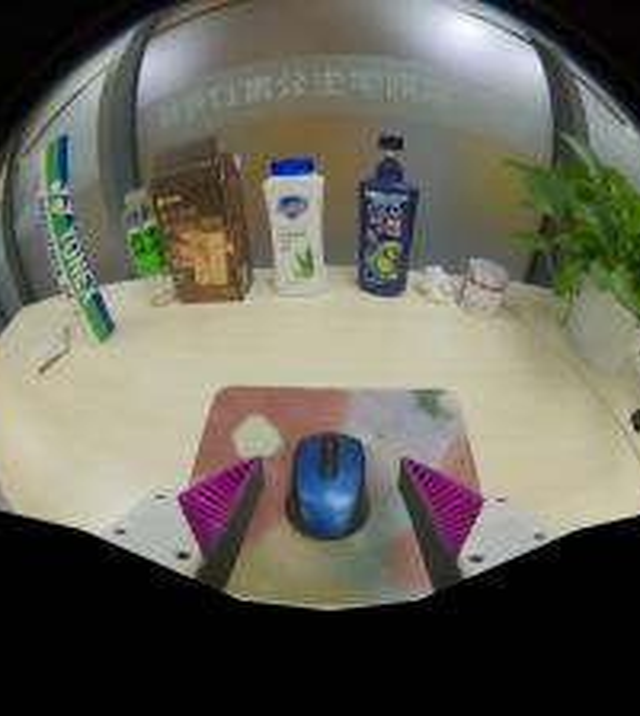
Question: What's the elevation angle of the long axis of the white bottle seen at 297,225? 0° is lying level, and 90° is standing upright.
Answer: 89 degrees

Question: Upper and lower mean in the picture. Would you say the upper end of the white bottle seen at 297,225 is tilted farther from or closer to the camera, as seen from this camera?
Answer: closer to the camera

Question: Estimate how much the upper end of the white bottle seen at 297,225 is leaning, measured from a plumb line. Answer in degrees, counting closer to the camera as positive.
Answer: -1

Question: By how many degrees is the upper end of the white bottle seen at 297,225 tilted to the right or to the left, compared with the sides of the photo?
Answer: 4 degrees to the left

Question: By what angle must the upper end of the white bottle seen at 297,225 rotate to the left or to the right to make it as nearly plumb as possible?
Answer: 0 degrees

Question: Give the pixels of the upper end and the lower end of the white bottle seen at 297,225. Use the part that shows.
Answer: 293,159 and 302,293

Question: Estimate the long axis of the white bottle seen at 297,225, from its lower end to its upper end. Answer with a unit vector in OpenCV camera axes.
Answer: (-0.04, -0.72, -0.69)

